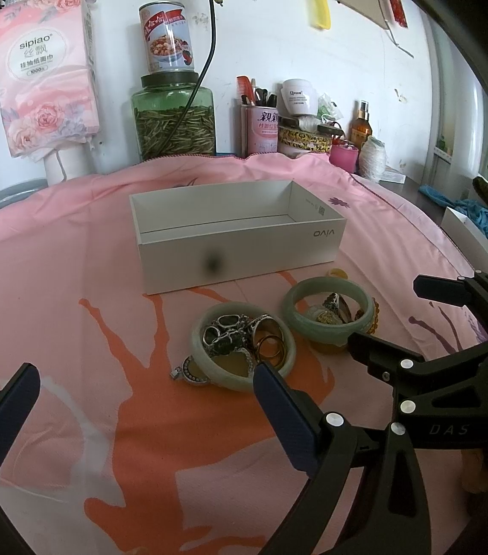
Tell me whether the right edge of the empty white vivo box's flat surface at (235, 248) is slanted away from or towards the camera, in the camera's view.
Away from the camera
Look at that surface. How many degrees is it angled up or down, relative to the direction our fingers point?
Down by 26°
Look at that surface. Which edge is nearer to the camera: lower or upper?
The upper edge
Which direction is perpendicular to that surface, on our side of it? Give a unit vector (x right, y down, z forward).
[0.39, 0.62, -0.68]
